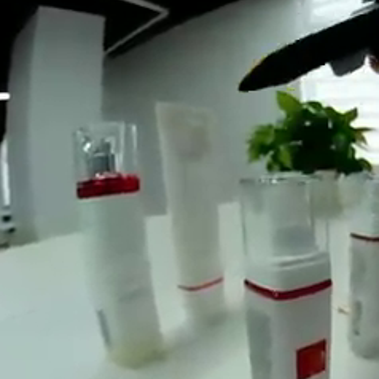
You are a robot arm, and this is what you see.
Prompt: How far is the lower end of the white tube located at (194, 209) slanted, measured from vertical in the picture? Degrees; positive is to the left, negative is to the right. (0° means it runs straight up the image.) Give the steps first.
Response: Ends: lower (206, 320); upper (186, 99)
Result: -5

